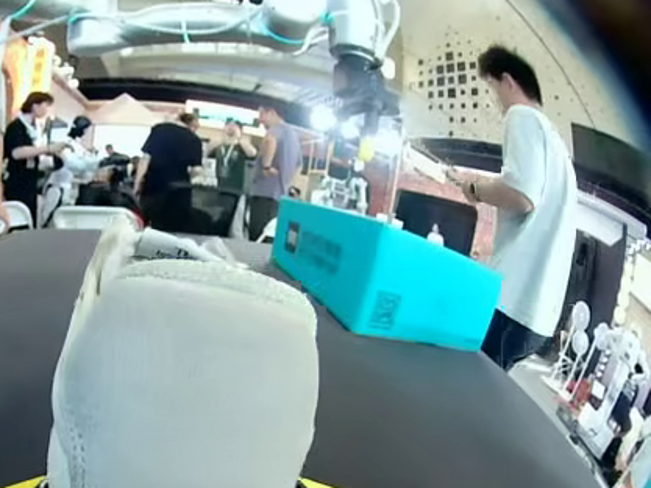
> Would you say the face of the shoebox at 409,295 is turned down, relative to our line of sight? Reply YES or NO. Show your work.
Normal (right, down, forward): [0.43, 0.21, -0.87]
Result: YES
